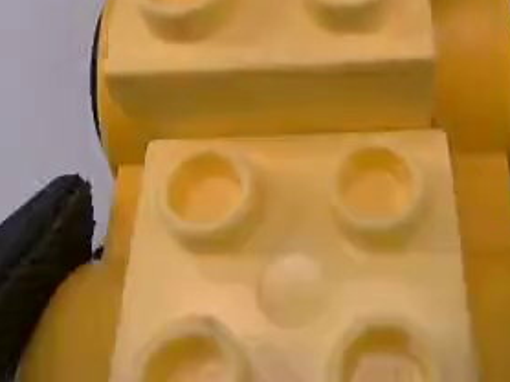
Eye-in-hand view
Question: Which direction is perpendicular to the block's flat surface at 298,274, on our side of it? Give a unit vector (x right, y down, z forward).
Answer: x=-0.18, y=-0.38, z=-0.91

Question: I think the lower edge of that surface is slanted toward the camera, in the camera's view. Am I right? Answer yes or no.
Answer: yes

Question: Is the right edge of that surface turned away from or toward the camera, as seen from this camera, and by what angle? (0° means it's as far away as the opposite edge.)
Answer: 8 degrees toward

